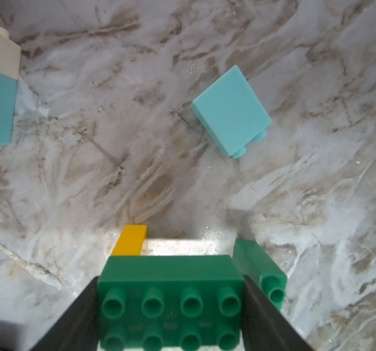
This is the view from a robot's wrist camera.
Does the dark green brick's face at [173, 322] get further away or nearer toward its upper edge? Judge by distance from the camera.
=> Nearer.
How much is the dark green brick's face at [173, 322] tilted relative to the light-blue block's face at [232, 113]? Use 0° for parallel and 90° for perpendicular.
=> 6°.
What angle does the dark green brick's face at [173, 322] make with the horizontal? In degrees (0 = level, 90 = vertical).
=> 5°.
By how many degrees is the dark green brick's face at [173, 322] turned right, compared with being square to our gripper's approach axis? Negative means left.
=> 6
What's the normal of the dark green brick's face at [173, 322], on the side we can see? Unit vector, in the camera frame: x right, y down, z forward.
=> x=0.17, y=0.09, z=-0.98
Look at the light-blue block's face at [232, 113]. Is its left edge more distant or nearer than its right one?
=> Nearer.
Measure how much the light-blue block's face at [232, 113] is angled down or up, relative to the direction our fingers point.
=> Up by 17°.
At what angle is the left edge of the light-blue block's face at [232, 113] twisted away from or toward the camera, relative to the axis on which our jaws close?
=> Toward by 1°.
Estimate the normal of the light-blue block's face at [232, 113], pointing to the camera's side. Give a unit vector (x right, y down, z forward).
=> x=0.10, y=0.17, z=-0.98
